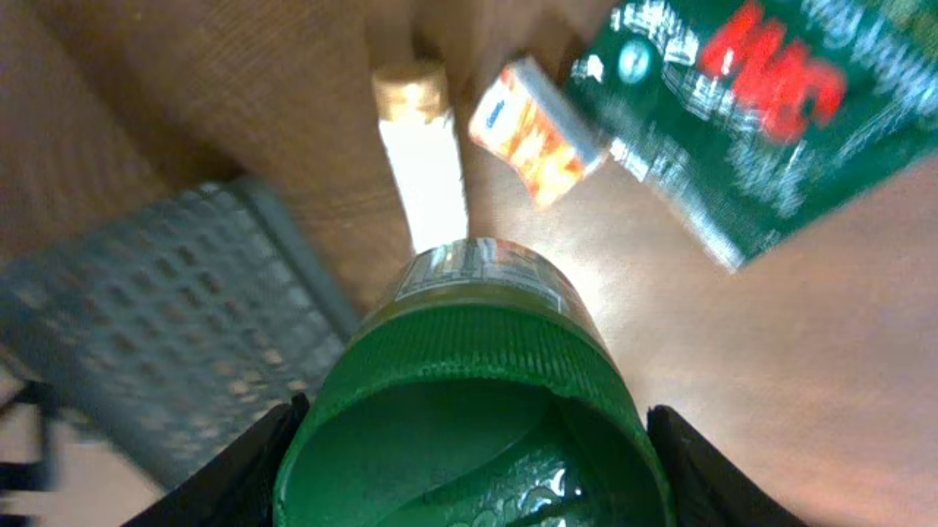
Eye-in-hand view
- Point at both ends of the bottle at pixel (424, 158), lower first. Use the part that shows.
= (445, 247) and (402, 62)
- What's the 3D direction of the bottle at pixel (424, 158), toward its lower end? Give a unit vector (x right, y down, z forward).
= x=0.14, y=0.72, z=0.68
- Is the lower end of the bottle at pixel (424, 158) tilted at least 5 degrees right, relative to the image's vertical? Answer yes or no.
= yes
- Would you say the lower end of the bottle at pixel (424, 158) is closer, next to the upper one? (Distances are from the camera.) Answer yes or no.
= no
